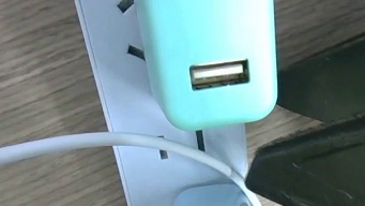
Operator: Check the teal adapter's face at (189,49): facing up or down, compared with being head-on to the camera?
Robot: Down
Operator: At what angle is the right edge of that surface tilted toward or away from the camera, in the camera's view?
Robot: Away by 7°
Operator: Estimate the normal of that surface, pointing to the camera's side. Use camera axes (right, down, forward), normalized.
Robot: (0.11, 0.26, -0.96)
